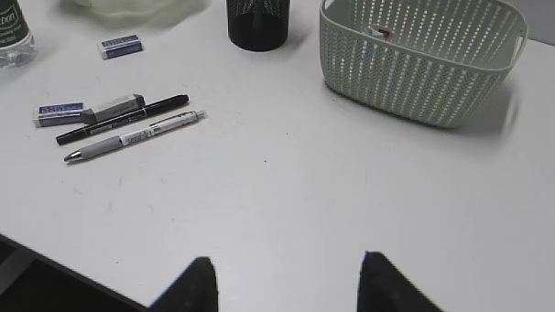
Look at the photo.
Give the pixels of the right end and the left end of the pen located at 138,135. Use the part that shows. 205,111 and 64,161
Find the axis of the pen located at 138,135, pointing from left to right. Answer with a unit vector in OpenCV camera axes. (0.84, -0.36, 0.41)
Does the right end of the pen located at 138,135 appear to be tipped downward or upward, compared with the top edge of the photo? Up
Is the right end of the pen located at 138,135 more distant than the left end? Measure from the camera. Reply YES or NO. YES
